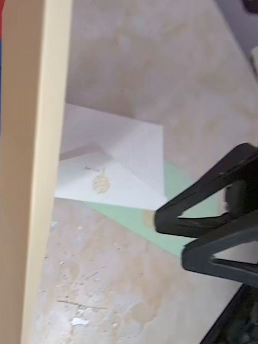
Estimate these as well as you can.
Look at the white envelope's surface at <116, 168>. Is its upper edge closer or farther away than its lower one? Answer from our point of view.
Farther away
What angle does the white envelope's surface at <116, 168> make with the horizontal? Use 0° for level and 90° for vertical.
0 deg
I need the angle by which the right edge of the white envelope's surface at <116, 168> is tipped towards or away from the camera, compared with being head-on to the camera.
40 deg away from the camera
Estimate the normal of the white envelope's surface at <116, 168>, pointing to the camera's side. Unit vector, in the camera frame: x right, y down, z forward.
(0.65, -0.25, -0.72)
